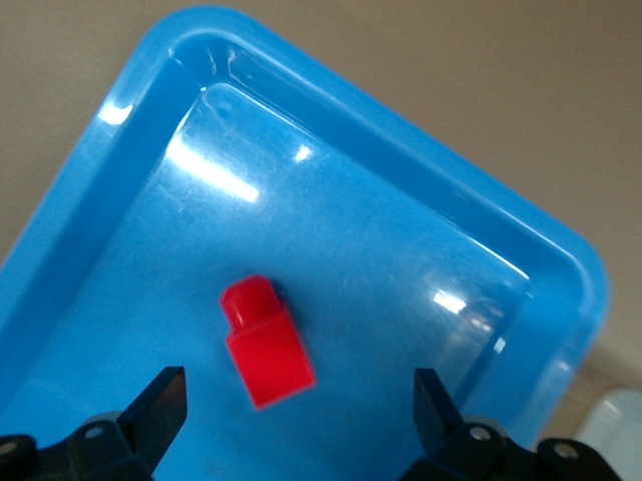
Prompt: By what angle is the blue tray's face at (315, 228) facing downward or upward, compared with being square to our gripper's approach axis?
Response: 1° upward

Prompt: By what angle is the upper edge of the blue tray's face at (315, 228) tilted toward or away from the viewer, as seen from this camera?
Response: 2° toward the viewer

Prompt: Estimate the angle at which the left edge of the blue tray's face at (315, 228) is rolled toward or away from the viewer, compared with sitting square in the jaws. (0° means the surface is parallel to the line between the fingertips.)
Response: 6° toward the viewer

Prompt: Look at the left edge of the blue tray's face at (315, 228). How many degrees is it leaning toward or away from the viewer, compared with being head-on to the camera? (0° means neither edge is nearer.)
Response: 5° toward the viewer

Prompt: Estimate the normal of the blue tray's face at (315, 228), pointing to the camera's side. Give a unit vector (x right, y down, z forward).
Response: [0.10, 0.06, -0.99]

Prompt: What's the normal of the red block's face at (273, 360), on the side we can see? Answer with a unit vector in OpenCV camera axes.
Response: [0.09, -0.01, -1.00]

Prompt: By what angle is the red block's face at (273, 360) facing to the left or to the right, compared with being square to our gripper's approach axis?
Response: 6° to the right

